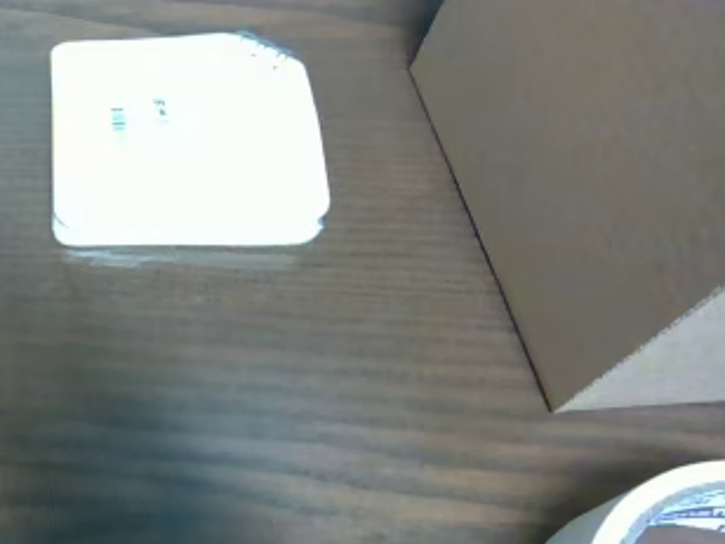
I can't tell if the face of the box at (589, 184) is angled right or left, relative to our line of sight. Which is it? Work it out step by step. Normal (right, down, forward): [-0.92, 0.06, -0.39]
Result: Left.
